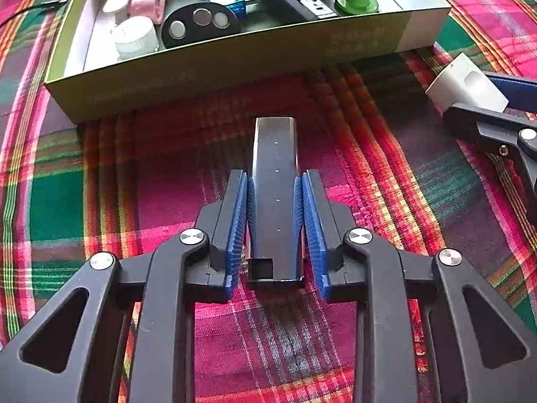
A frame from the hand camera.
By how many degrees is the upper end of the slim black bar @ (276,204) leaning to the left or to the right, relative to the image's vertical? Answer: 0 degrees
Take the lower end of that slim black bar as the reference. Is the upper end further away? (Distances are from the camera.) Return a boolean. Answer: True
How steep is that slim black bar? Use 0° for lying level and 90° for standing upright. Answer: 3 degrees
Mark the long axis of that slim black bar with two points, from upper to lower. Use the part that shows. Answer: (276,116) and (276,291)
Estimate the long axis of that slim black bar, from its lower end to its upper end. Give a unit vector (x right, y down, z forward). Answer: (0.01, -0.93, 0.37)
